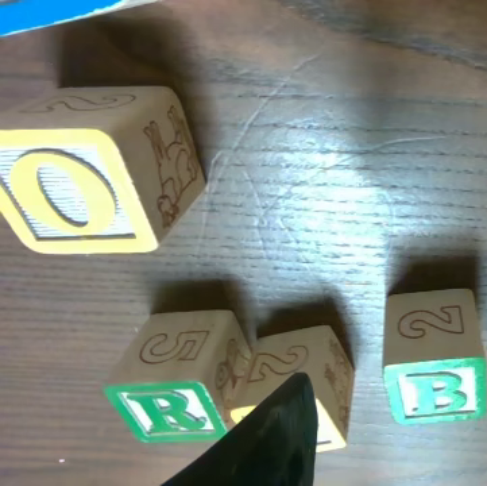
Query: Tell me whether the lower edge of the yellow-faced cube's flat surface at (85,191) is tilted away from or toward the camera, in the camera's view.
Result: Away from the camera.
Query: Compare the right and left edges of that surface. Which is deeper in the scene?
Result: The left edge.
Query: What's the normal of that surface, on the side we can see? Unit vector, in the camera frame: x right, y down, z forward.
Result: (-0.29, 0.58, -0.76)
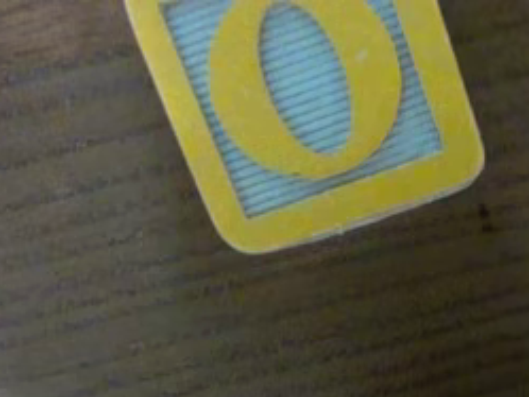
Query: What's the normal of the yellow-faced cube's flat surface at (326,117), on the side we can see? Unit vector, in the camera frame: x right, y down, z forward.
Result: (-0.23, 0.00, -0.97)
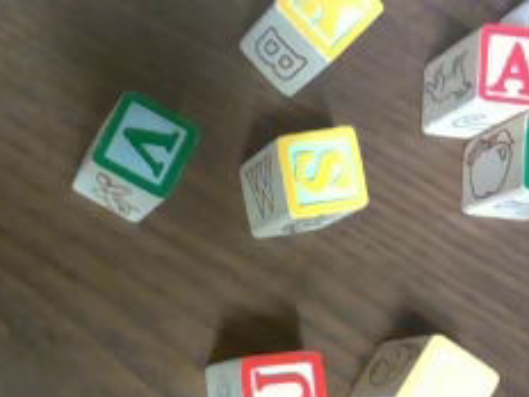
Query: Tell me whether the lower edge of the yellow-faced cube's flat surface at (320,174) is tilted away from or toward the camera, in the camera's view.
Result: Toward the camera.
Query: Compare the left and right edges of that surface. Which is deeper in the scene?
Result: The right edge.
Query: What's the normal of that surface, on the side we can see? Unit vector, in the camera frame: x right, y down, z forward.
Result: (0.41, -0.26, -0.88)
